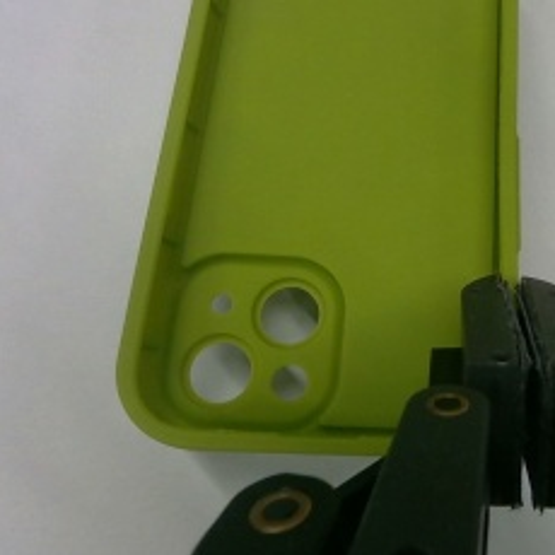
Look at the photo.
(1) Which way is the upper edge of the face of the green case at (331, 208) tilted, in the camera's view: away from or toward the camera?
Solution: Away
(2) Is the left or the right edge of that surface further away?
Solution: Left
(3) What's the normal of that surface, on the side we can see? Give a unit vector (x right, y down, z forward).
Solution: (-0.26, -0.26, -0.93)
